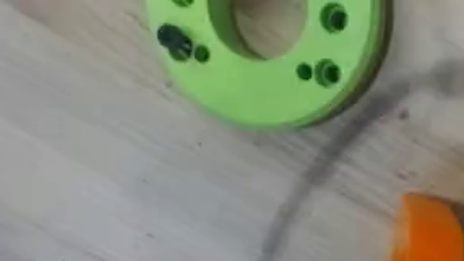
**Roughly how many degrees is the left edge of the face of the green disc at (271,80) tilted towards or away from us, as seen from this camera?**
21° away

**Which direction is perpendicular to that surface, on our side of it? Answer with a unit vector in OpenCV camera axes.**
x=-0.41, y=0.06, z=-0.91

